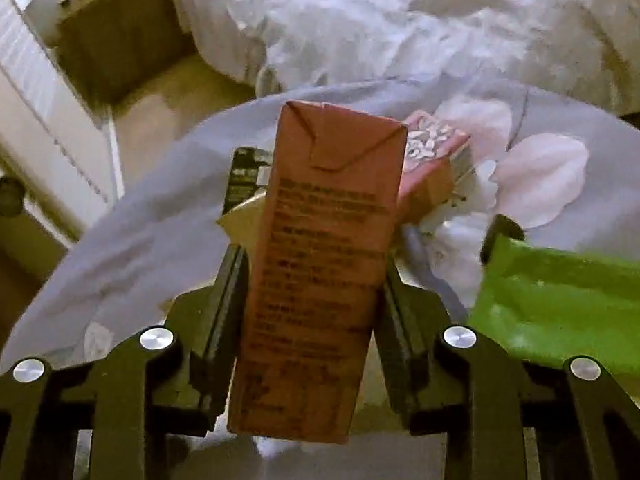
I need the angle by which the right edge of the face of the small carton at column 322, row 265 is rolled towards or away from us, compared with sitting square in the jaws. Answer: Away by 1°
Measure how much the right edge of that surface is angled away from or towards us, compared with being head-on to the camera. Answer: Away by 4°
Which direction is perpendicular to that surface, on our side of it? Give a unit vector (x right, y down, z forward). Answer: [0.07, 0.06, -1.00]
